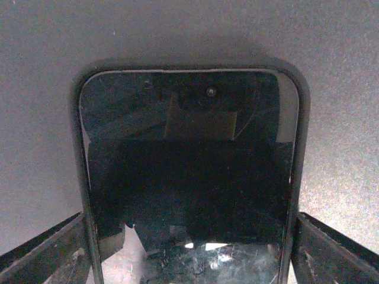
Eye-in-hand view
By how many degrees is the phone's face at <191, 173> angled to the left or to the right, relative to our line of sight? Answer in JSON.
{"direction": "left", "degrees": 2}
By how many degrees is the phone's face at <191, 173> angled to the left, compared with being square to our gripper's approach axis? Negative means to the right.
1
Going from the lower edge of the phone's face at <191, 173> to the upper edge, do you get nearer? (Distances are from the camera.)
Yes
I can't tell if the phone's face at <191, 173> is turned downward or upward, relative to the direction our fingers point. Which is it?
Up
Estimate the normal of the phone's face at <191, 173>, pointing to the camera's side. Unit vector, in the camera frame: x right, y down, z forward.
x=-0.04, y=0.28, z=-0.96
